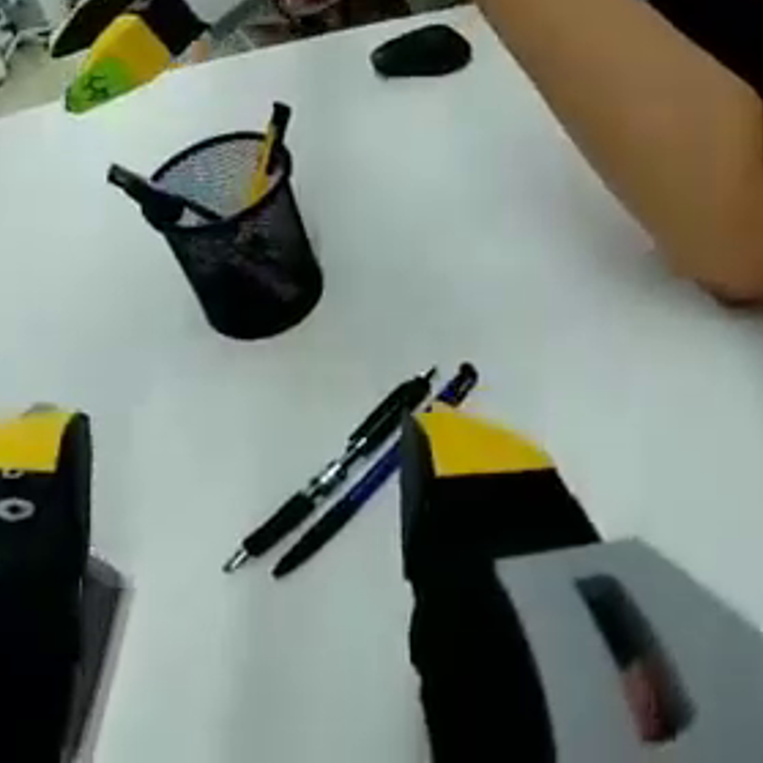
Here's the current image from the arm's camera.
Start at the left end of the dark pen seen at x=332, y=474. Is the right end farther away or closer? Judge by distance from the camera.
farther away
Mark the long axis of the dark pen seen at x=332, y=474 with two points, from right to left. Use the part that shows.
x=430, y=368 and x=226, y=570
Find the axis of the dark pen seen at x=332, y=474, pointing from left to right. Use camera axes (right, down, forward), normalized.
[0.63, -0.70, 0.34]
